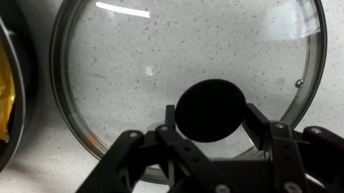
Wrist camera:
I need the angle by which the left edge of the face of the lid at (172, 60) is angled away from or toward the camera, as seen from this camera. toward the camera by 7°
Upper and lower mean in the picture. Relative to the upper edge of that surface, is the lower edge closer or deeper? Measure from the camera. deeper
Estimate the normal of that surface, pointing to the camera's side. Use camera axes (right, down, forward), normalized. (0.11, 0.41, -0.91)
